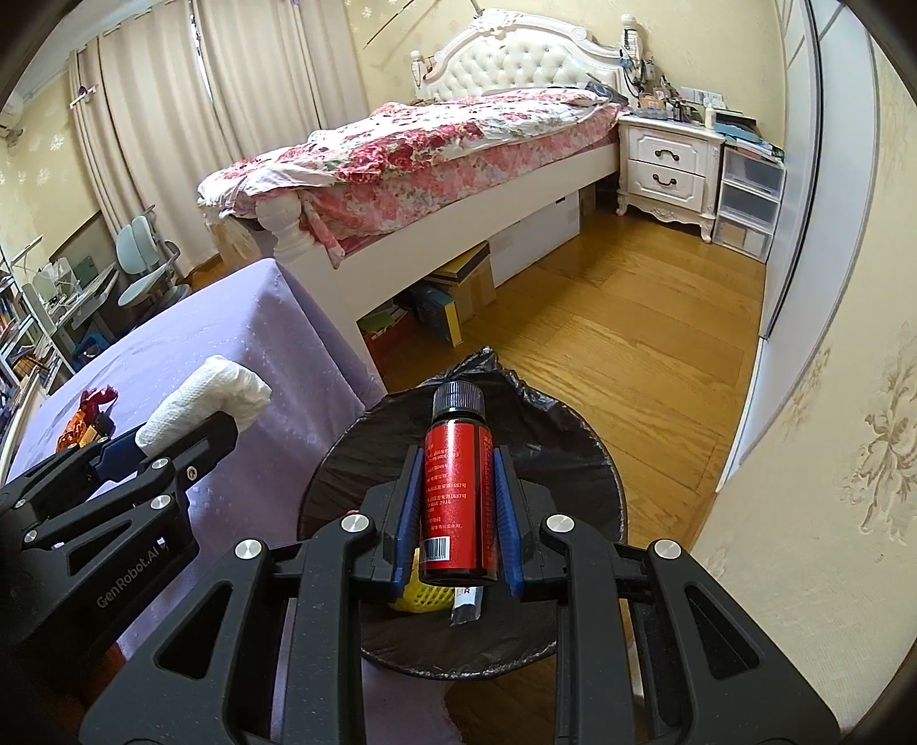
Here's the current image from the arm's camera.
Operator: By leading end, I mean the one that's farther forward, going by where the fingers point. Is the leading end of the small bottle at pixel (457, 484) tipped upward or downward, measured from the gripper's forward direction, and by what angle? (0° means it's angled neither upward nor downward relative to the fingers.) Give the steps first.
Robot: Ends: upper (456, 380); lower (459, 586)
Axis, lower to upper (right, down, forward): [-0.01, -0.76, 0.65]
Fingers: [0.00, -0.26, 0.96]
Result: 34 degrees upward.
